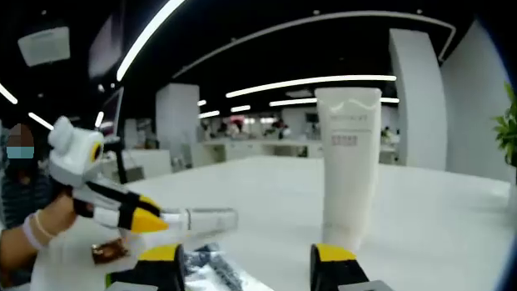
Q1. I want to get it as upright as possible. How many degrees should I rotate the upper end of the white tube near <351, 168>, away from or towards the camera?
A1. turn it 2 deg towards the camera

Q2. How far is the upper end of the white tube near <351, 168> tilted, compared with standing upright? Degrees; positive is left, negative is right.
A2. 1

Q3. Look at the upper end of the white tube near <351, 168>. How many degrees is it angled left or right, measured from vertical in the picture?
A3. 3 deg right

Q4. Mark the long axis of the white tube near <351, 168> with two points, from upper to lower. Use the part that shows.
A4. <348, 86> and <340, 249>

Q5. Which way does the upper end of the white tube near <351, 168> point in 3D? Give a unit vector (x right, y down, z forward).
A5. [-0.02, -1.00, 0.00]

